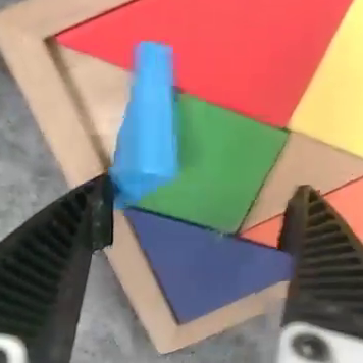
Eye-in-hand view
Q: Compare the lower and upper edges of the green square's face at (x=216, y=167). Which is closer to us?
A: upper
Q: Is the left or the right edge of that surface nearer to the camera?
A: left
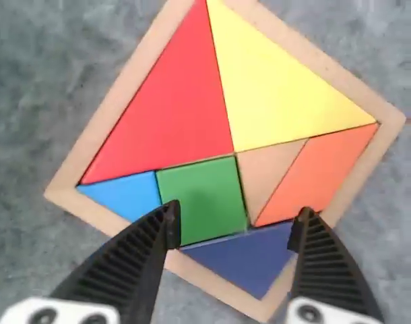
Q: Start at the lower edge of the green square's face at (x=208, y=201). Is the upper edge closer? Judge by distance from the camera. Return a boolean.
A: true
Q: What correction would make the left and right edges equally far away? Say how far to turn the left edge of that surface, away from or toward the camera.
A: turn it away from the camera by 5°
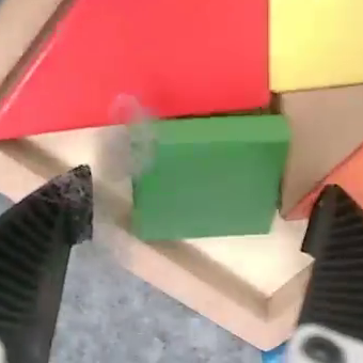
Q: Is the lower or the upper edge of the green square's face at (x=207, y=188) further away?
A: lower
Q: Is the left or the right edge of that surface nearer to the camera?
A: left
